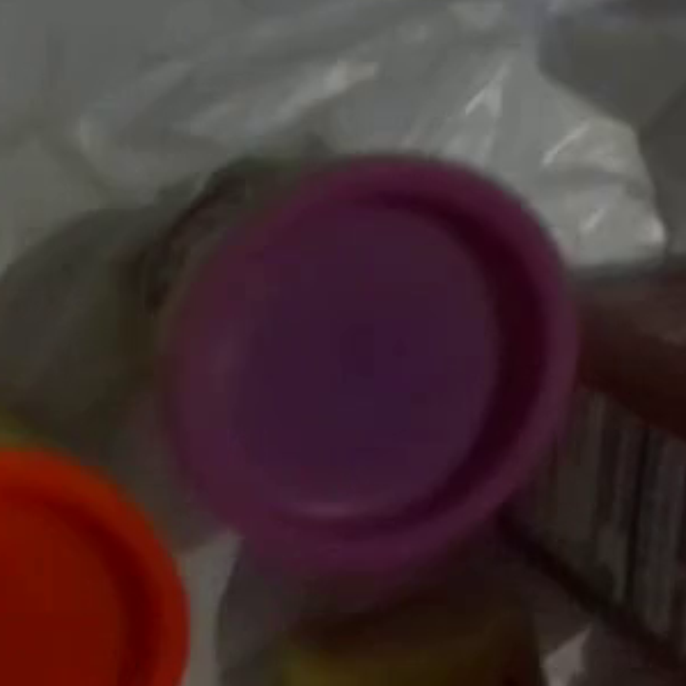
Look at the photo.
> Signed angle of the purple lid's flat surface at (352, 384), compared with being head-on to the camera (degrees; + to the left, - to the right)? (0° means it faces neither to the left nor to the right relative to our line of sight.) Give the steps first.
Normal (right, down, forward): (0.33, 0.15, -0.93)
Result: -20
